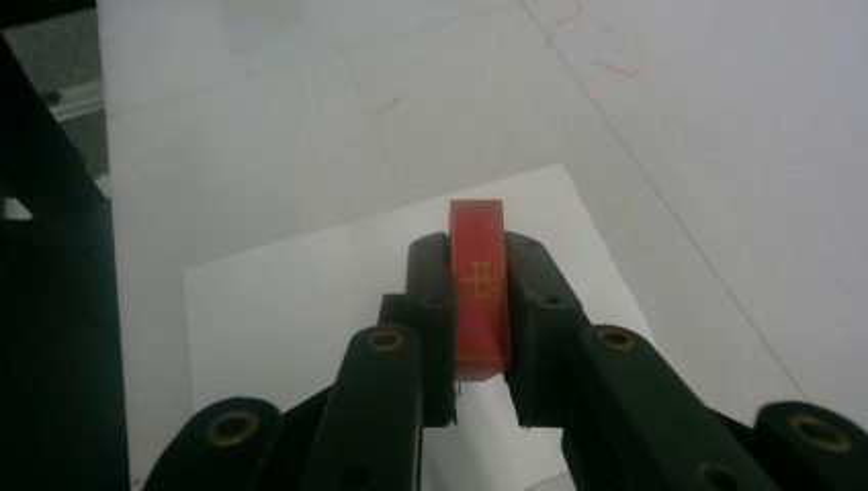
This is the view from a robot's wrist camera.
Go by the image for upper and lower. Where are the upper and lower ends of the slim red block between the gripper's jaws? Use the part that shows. (475,200) and (484,379)
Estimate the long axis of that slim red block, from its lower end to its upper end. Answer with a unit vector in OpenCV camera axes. [0.00, -0.91, 0.42]
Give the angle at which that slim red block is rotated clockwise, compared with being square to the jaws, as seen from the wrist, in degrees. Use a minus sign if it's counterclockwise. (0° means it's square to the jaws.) 0
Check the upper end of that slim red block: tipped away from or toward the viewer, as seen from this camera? away
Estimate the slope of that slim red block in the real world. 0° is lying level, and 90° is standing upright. 1°
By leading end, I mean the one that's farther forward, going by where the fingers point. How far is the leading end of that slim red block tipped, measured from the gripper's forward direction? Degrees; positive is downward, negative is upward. -47
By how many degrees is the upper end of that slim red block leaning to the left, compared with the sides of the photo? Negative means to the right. 3
